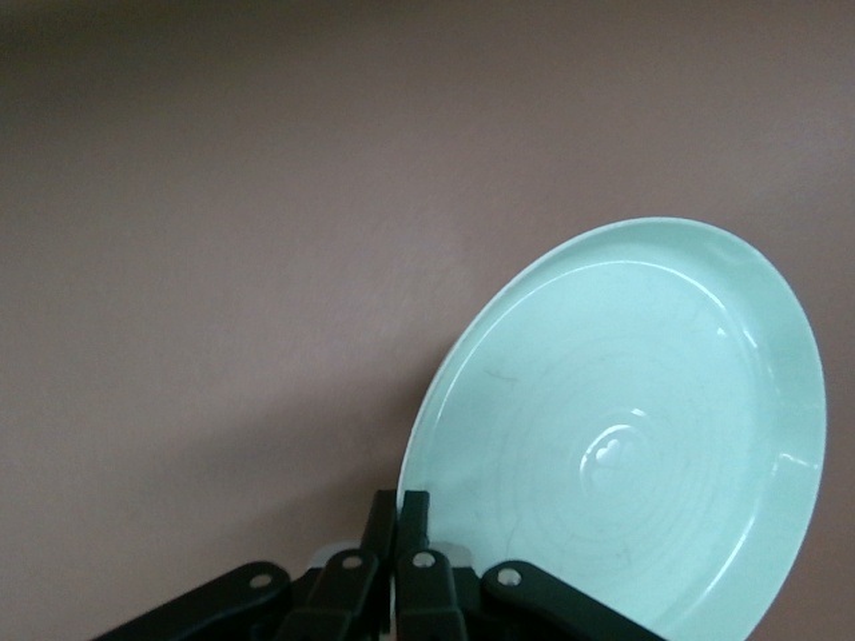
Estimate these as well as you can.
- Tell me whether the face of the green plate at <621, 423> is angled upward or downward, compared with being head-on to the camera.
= Down.
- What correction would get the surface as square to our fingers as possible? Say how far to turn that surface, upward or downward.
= Turn it up by 3°.
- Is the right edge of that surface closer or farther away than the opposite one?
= Farther away.
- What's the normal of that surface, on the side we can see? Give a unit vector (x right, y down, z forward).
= [0.27, 0.13, -0.95]
